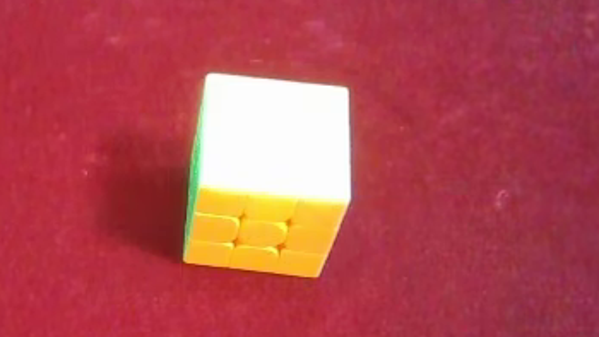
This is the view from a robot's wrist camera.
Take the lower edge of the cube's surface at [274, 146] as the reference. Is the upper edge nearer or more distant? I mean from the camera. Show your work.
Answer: Normal (right, down, forward): (0.21, -0.60, -0.77)
Result: More distant
